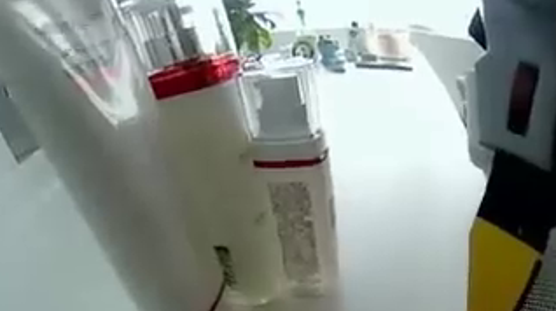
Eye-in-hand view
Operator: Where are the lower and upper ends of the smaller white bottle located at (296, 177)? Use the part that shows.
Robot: (314, 293) and (272, 64)
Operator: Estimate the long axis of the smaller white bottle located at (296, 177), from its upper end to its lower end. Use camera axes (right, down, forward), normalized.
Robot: (0.17, 0.94, 0.28)
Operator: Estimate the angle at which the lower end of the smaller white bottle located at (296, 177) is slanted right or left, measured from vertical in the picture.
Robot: 10 degrees right
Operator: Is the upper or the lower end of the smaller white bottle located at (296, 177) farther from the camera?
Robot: Lower
